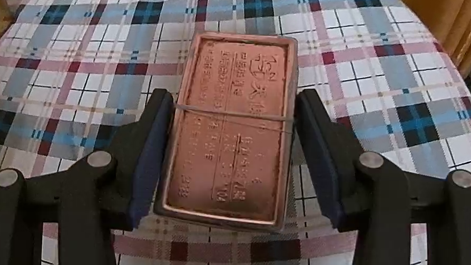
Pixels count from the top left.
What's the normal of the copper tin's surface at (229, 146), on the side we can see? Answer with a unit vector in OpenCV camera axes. x=-0.06, y=-0.26, z=-0.96
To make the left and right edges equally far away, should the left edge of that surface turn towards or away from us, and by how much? turn it towards us by 4 degrees
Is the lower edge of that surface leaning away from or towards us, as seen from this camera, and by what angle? towards by 12 degrees
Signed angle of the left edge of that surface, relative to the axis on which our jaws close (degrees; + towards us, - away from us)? -4
